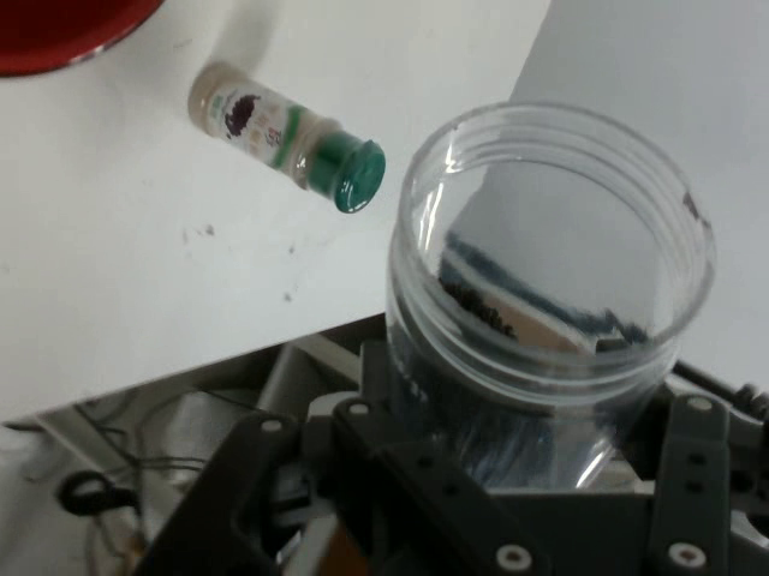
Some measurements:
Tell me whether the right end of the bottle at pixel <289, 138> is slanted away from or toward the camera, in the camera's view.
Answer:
Toward.
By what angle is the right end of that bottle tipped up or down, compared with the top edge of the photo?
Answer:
31° down.
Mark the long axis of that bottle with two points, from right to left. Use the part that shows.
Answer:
<376, 190> and <195, 82>
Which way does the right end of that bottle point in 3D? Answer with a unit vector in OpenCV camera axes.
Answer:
[0.79, 0.51, -0.35]
